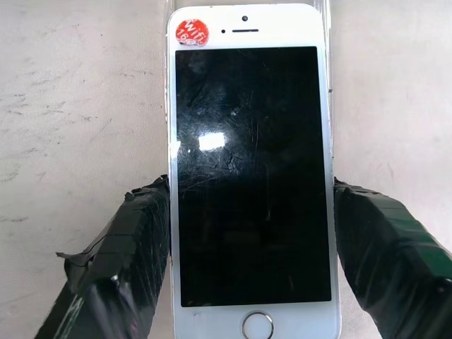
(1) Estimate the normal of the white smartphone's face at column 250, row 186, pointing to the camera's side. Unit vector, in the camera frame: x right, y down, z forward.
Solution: (0.01, -0.09, -1.00)
